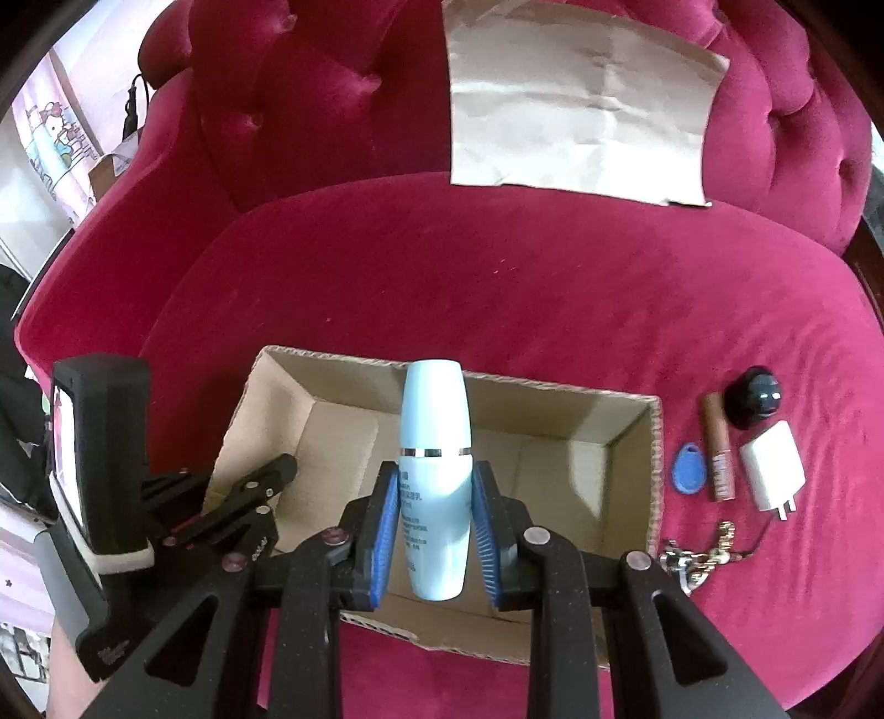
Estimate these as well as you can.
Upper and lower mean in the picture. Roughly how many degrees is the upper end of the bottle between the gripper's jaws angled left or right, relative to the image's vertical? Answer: left by 1 deg
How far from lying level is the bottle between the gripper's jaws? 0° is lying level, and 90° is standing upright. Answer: 22 deg
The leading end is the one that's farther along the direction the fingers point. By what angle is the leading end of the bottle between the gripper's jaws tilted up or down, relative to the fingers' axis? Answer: up by 71 deg
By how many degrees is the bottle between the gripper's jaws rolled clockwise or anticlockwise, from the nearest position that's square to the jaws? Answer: anticlockwise by 1 deg
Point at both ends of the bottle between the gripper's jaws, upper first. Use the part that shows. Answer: x=433, y=359 and x=436, y=601
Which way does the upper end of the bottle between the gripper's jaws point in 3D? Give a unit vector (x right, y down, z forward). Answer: [-0.01, -0.99, 0.14]
